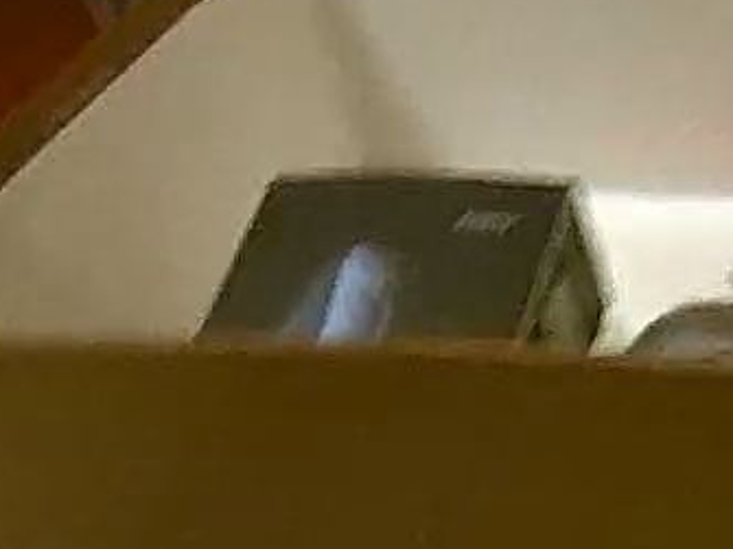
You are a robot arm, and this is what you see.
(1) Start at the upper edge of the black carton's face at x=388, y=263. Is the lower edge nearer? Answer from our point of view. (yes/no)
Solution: Yes
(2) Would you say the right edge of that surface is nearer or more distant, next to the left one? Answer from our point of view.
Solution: Nearer
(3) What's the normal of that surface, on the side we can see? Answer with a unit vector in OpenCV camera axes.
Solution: x=-0.30, y=-0.67, z=-0.68
